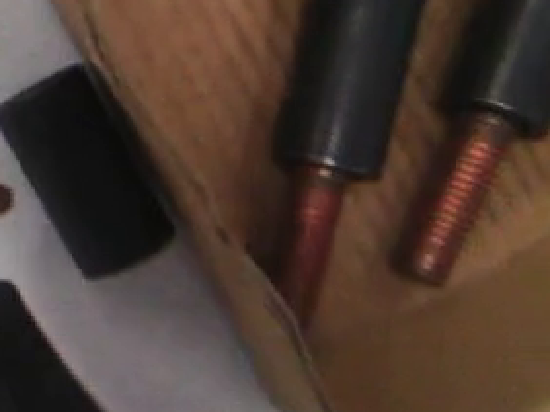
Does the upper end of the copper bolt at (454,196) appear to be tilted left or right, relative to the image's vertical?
Right.
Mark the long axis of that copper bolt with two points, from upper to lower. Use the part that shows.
(493,113) and (416,278)
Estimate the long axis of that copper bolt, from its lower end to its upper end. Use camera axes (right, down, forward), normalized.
x=0.41, y=-0.91, z=-0.03
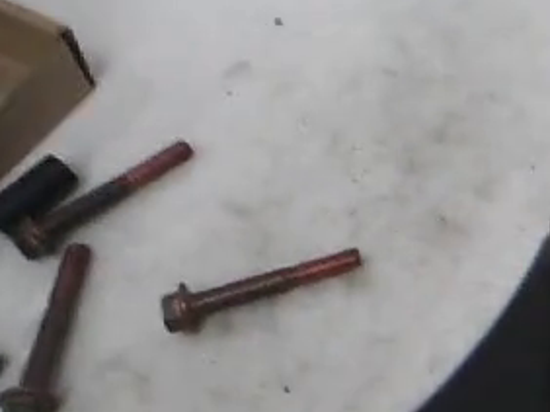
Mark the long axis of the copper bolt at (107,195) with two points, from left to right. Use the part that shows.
(19,248) and (190,146)
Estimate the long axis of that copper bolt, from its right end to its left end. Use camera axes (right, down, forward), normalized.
x=-0.81, y=0.55, z=-0.20
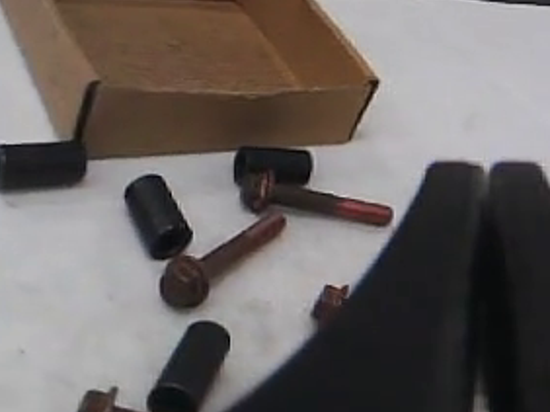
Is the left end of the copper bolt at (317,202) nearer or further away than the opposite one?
Nearer.
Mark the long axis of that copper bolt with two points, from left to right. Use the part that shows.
(241,185) and (392,218)
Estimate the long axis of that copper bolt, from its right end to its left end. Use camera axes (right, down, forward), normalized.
x=-0.93, y=-0.22, z=-0.31
